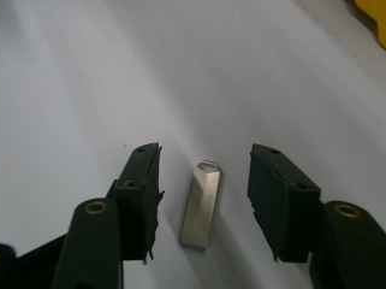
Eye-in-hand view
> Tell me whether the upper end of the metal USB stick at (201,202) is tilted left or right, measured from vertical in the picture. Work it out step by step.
Ends: upper (209,161); lower (192,246)
Result: right
